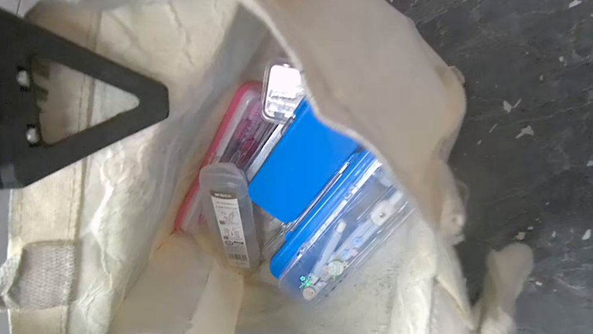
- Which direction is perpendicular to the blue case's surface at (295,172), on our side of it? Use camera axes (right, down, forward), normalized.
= [-0.15, 0.33, -0.93]
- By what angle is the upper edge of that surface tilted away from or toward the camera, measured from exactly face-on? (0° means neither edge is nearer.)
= toward the camera by 20 degrees
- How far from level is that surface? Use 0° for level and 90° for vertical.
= 47 degrees
